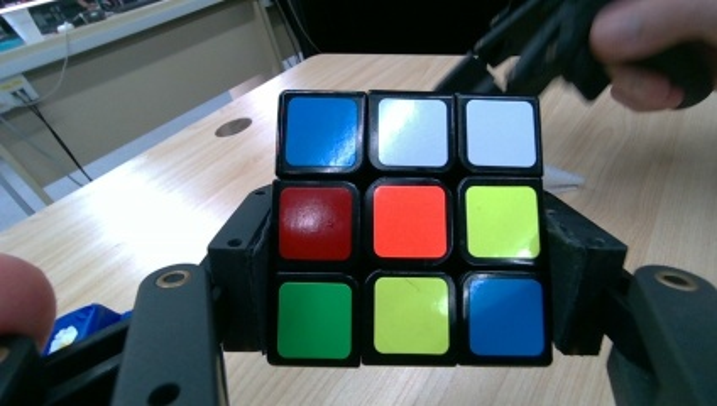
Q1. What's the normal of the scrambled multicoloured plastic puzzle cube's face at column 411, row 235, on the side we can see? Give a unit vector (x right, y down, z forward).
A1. [-0.02, -0.16, -0.99]

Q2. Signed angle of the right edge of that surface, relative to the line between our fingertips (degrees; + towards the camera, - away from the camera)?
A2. 1

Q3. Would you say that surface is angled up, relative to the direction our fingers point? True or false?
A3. True.

